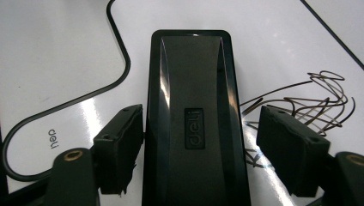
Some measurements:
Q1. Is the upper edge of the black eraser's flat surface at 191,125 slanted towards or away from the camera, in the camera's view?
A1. away

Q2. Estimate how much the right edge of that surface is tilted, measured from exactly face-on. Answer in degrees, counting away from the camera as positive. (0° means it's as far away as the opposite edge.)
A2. 3

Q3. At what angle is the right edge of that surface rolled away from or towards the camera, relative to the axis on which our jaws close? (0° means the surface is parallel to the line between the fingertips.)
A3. 0°

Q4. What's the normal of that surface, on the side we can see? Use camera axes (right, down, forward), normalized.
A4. (0.01, -0.34, -0.94)

